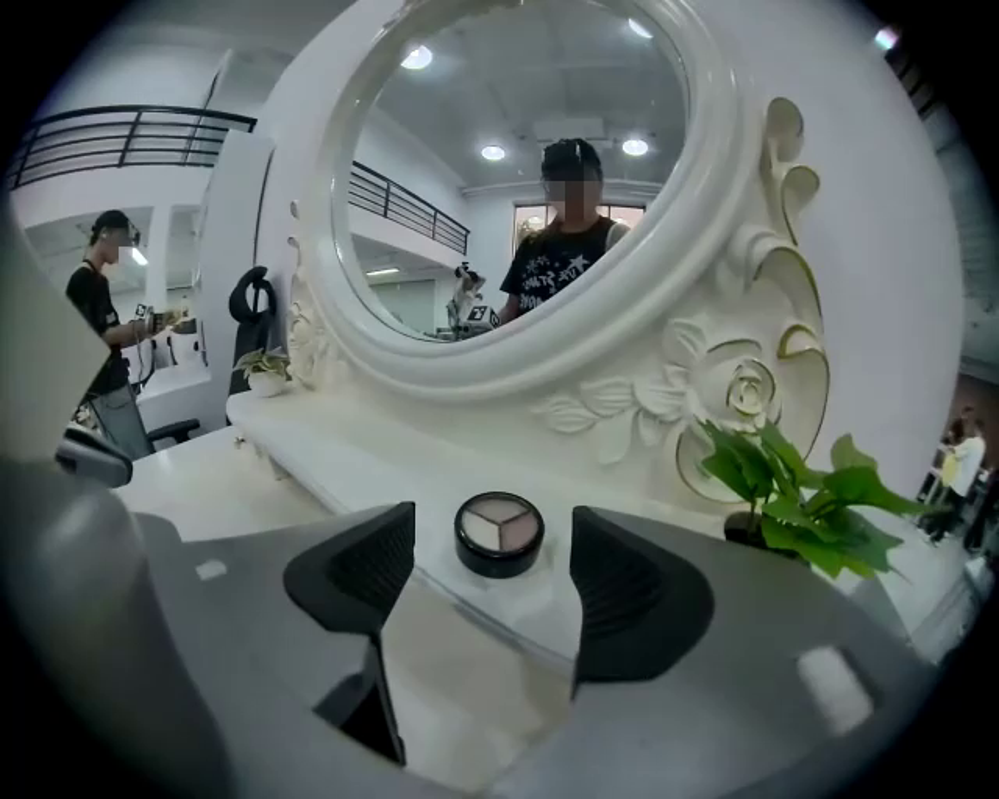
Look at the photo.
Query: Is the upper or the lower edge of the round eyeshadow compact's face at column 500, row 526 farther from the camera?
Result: upper
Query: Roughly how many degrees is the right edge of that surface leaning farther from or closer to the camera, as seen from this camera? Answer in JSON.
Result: {"direction": "farther", "degrees": 5}
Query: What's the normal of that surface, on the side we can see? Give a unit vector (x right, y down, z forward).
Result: [0.06, -0.94, -0.34]
